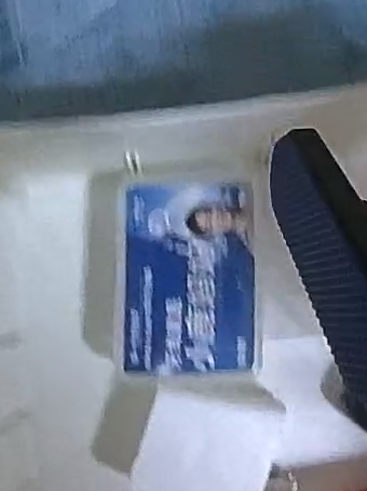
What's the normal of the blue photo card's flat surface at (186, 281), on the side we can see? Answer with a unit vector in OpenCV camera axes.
x=0.00, y=-0.03, z=-1.00
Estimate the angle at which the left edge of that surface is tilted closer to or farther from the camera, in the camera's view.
0°.
